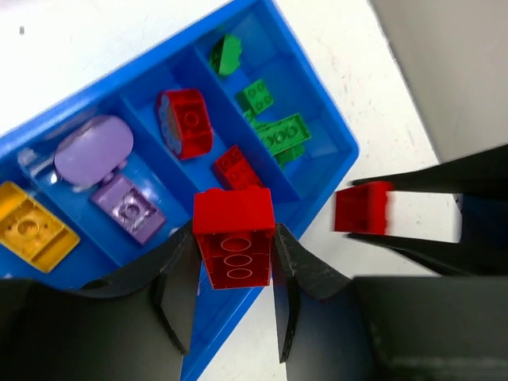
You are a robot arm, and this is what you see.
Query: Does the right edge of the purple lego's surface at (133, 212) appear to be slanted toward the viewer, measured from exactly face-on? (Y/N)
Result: N
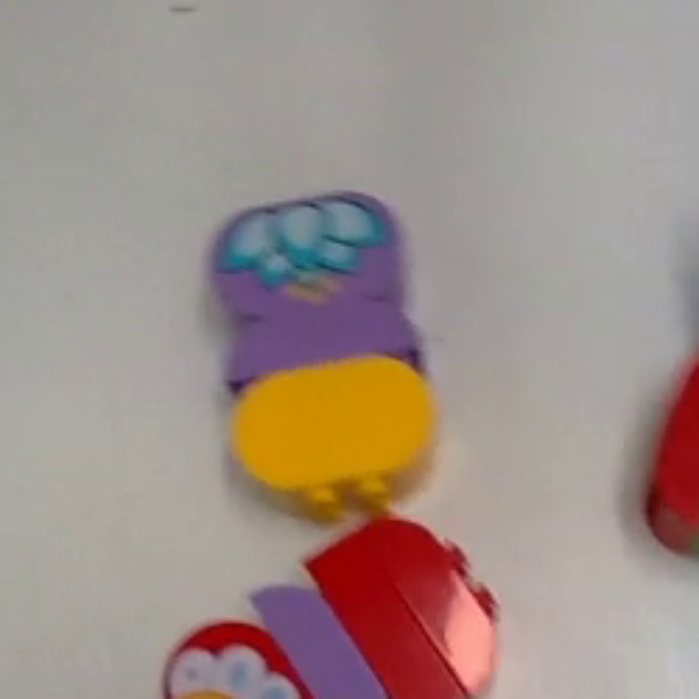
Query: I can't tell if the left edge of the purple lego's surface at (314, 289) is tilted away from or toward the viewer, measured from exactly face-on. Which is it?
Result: away from the viewer
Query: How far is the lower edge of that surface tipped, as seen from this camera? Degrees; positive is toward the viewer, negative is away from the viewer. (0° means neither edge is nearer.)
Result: 28
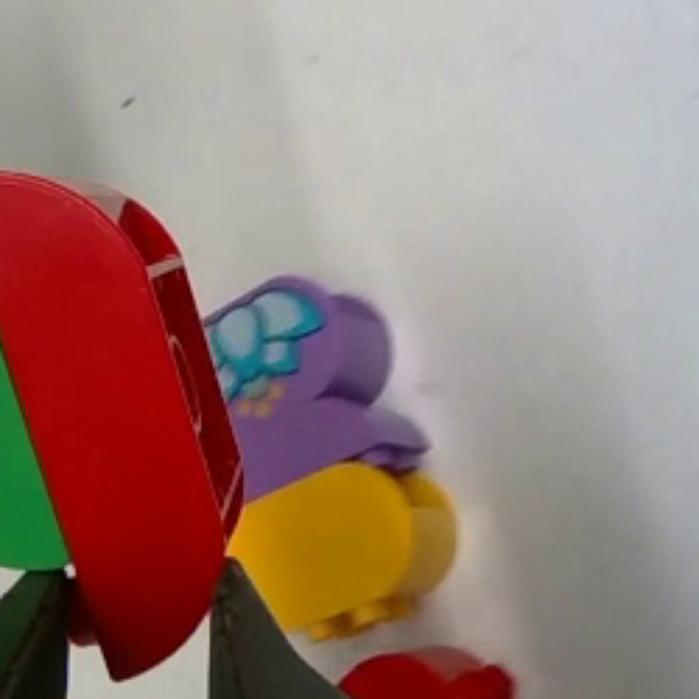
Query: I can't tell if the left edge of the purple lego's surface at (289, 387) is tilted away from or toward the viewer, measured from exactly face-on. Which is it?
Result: away from the viewer
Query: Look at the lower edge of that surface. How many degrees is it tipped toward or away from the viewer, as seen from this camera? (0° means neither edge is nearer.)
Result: toward the viewer by 8 degrees
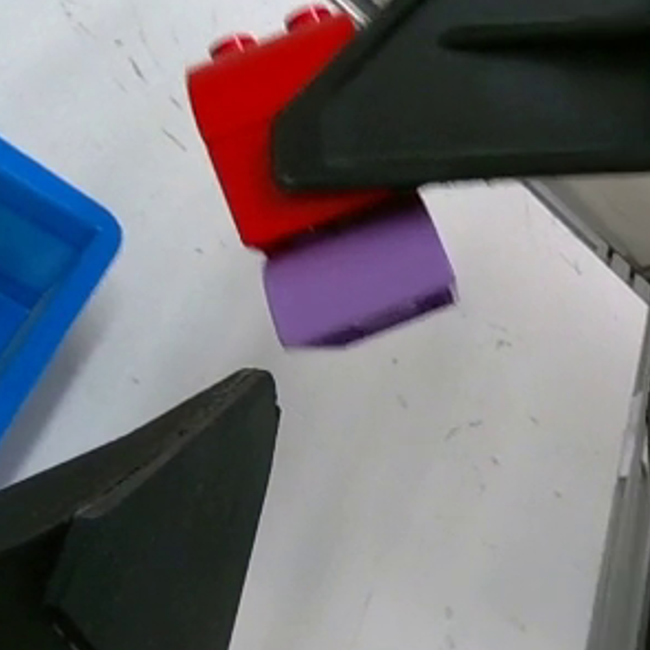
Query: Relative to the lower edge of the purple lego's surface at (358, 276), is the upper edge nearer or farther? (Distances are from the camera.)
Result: farther
